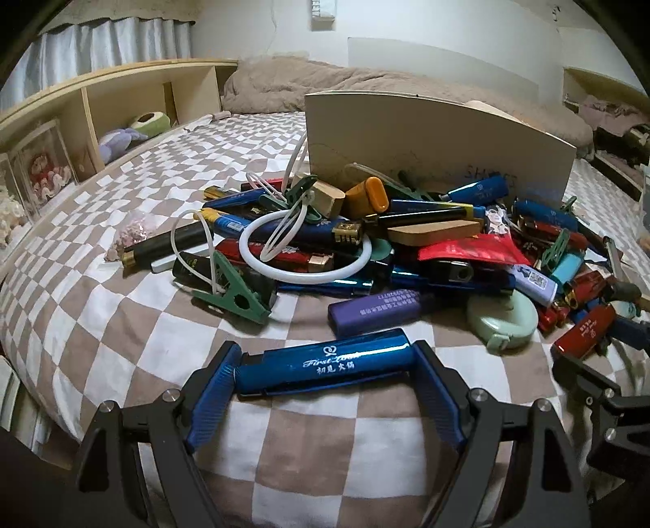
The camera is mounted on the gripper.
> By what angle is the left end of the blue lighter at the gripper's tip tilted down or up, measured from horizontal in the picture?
10 degrees down.
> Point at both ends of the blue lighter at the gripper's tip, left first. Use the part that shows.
[234, 378] and [412, 346]
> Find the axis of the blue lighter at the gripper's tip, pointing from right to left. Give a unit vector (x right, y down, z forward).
x=-0.98, y=0.16, z=-0.08
